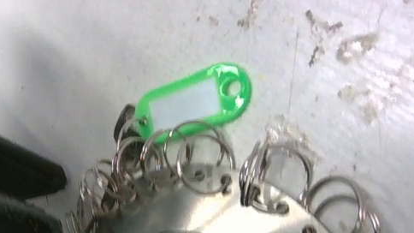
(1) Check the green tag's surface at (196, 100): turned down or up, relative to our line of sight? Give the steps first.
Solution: Normal (right, down, forward): [-0.51, -0.12, -0.85]
Result: up
